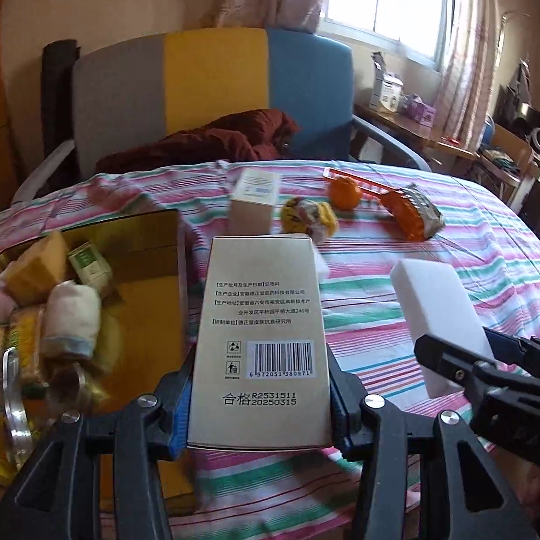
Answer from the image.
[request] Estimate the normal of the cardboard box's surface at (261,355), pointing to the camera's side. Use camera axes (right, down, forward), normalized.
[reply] (0.00, -0.61, -0.79)
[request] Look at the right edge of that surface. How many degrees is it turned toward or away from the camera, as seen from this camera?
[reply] toward by 1 deg
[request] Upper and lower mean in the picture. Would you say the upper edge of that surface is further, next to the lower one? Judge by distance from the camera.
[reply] yes
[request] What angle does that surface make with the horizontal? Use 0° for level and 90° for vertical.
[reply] 9 deg
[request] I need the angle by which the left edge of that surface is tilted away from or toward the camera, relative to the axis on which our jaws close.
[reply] away by 2 deg
